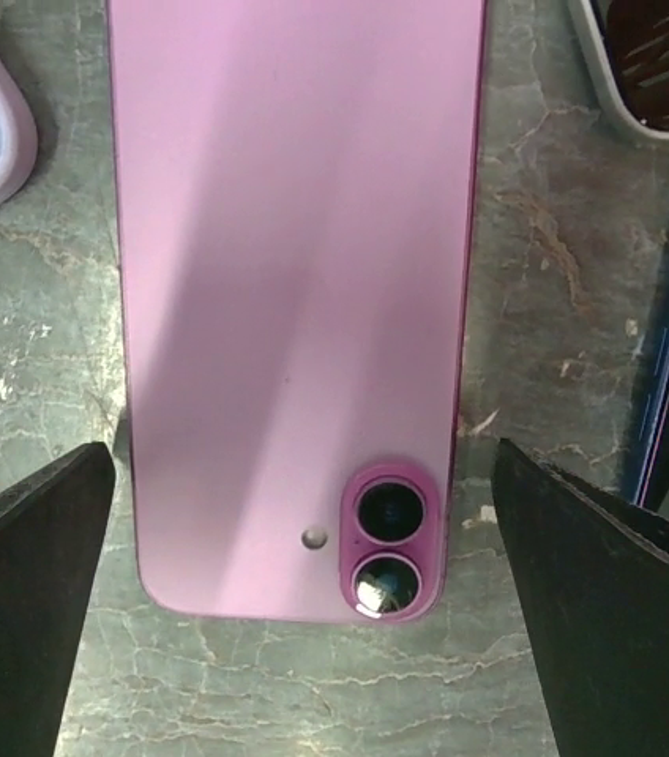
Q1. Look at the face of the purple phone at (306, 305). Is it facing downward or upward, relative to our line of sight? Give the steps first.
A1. Normal (right, down, forward): x=-0.01, y=0.28, z=-0.96
Result: Downward.

